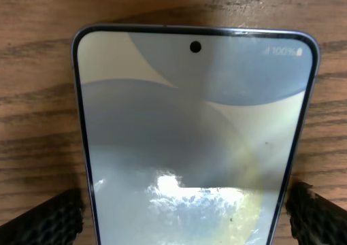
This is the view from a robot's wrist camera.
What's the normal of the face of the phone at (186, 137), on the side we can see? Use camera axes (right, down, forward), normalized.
(-0.05, 0.37, -0.93)
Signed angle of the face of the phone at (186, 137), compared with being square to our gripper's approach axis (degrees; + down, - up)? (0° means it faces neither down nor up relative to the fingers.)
-5
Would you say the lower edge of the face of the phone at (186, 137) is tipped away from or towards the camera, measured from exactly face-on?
Away.
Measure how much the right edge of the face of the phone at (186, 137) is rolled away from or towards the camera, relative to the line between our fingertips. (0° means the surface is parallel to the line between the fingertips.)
1 degree towards.
